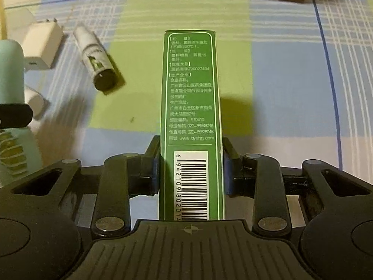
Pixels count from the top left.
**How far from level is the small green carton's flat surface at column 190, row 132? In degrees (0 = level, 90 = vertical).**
6 degrees

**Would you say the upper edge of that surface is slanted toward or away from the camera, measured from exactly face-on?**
Away from the camera

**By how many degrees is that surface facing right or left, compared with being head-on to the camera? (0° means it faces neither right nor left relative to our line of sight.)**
2 degrees left

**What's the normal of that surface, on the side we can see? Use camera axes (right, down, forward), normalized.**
(-0.05, -0.25, -0.97)

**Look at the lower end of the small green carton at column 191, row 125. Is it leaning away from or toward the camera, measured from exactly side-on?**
Toward the camera

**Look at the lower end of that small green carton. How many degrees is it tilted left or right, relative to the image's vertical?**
2 degrees right

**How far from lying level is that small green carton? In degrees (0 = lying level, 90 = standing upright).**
3 degrees

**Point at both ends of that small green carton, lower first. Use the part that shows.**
column 194, row 220 and column 188, row 30

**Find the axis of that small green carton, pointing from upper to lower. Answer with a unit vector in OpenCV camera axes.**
(0.03, 0.97, -0.25)

